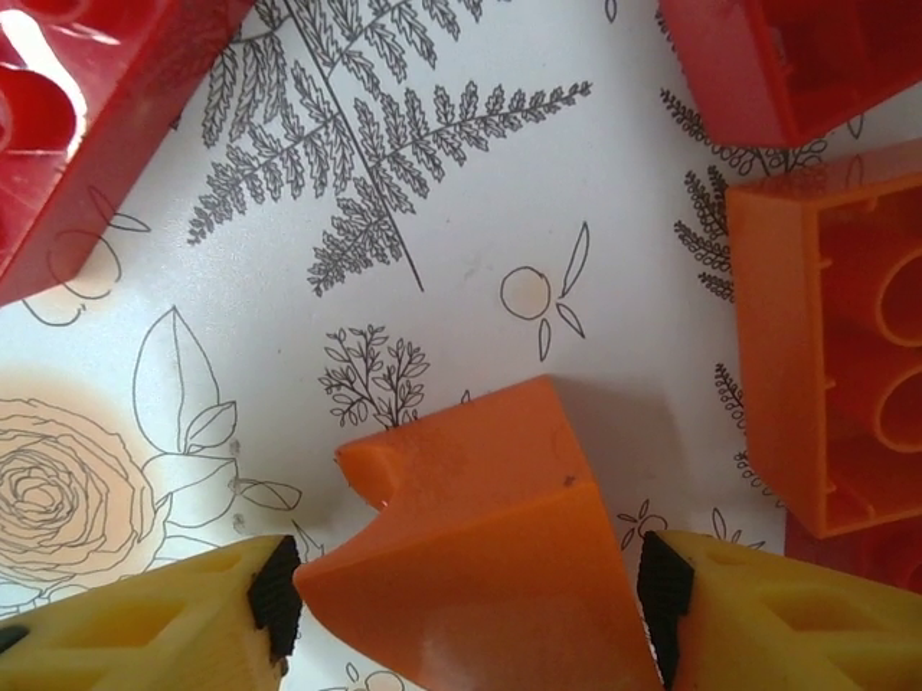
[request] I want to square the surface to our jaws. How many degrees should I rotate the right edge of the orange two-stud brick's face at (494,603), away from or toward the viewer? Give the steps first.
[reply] Normal (right, down, forward): x=-0.03, y=0.39, z=-0.92
Line between the fingertips: x=1.00, y=-0.02, z=-0.01
Result: turn it 2° away from the viewer
